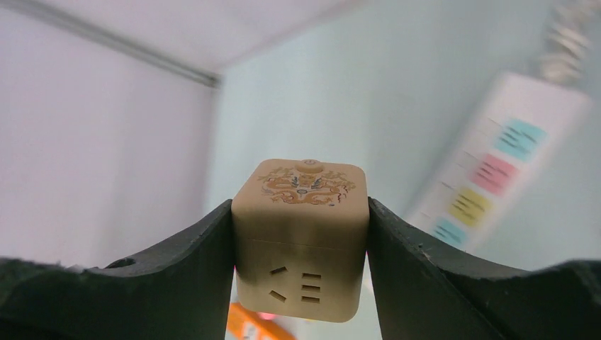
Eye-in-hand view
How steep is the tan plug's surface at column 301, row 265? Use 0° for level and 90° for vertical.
45 degrees
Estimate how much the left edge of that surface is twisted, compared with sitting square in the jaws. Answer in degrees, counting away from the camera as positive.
9
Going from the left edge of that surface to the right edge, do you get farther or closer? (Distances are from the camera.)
closer
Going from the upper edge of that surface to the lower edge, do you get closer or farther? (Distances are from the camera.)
farther
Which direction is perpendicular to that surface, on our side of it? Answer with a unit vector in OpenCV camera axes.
x=-0.16, y=0.38, z=-0.91
